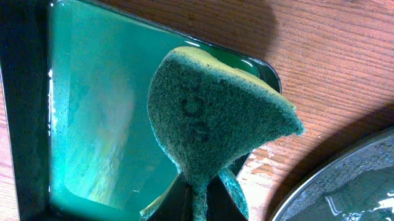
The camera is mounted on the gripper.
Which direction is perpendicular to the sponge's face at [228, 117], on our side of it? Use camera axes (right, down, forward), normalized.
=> x=0.01, y=0.20, z=-0.98
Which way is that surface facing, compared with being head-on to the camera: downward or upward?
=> down
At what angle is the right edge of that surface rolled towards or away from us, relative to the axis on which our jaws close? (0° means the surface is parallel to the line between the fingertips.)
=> away by 1°
